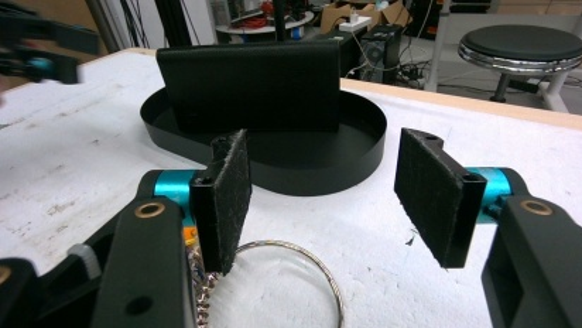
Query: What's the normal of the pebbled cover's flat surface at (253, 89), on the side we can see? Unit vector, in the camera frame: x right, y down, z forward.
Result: (-0.12, 0.57, -0.81)
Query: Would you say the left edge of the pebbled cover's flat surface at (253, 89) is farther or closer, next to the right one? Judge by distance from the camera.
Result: Farther.
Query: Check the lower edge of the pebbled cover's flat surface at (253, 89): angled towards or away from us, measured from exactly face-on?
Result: Away.
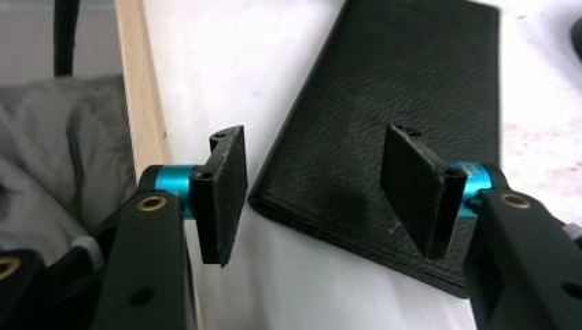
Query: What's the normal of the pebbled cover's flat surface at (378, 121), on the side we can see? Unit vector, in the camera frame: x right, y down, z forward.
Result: (0.14, -0.47, -0.87)
